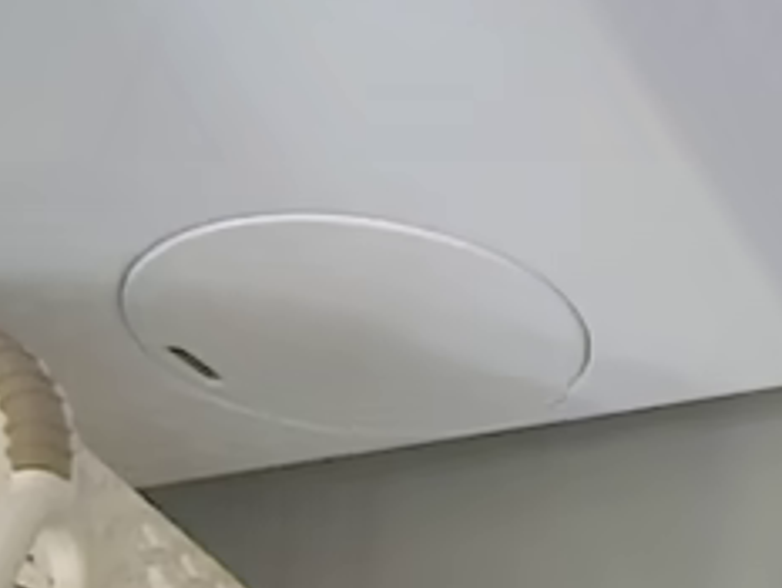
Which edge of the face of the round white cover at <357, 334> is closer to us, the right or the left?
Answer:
The right edge
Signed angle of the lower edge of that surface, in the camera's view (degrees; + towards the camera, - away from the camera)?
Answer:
-60
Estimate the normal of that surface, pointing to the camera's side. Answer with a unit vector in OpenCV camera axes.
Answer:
x=-0.13, y=0.85, z=-0.52
